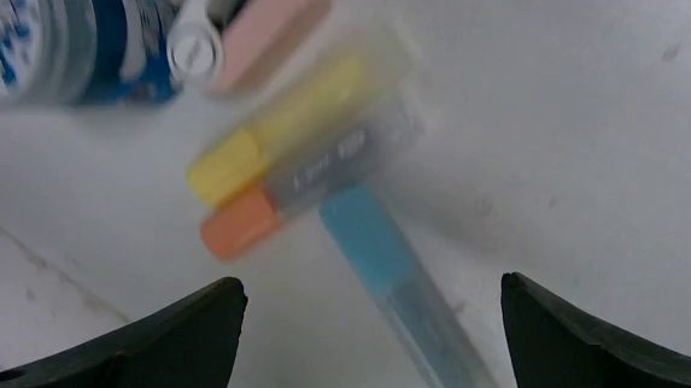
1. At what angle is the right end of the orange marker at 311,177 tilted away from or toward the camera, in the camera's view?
Toward by 23 deg.
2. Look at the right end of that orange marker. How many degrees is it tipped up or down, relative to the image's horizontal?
Up by 33 deg.
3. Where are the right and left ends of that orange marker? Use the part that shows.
412,111 and 207,246
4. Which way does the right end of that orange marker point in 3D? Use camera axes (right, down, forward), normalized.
[0.80, -0.51, -0.32]
